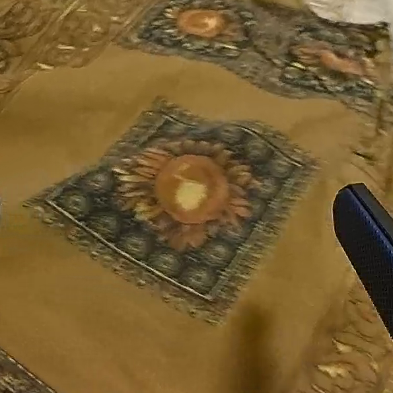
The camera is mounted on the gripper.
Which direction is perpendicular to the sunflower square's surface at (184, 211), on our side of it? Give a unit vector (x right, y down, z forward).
x=0.02, y=-0.49, z=-0.87

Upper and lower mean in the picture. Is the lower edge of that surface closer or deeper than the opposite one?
closer

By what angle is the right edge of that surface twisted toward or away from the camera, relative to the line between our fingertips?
toward by 2 degrees

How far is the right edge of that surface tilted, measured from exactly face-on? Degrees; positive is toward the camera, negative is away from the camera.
0

